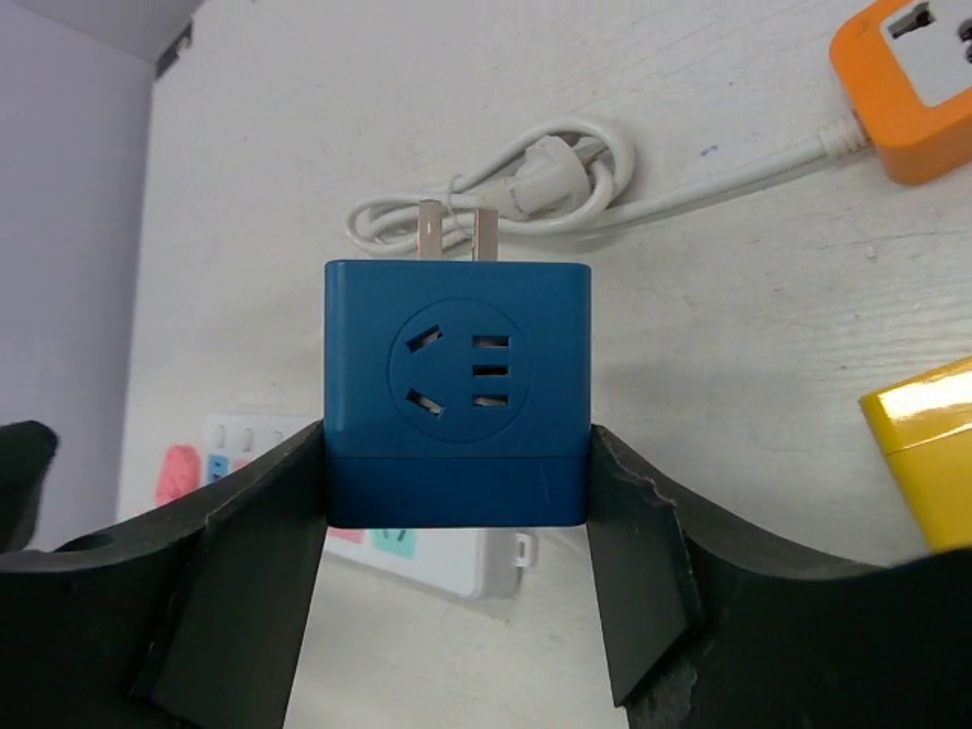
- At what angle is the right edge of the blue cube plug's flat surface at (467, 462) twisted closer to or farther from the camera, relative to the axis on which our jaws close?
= farther by 6 degrees
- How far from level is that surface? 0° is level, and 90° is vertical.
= 49 degrees
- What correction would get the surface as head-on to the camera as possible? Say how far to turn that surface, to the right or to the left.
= turn it left by 4 degrees
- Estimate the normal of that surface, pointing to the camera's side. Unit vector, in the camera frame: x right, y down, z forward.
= x=0.10, y=0.01, z=-0.99
